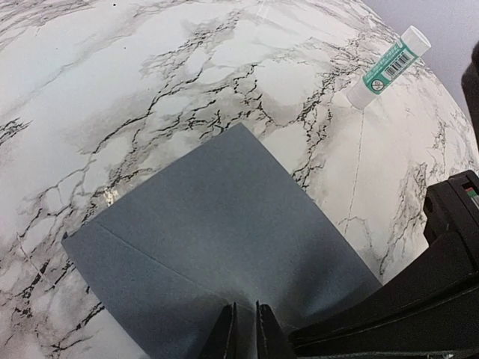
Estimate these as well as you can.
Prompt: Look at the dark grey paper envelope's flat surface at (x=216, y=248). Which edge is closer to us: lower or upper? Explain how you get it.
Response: Normal (right, down, forward): (0.30, -0.40, -0.87)
Result: Lower.

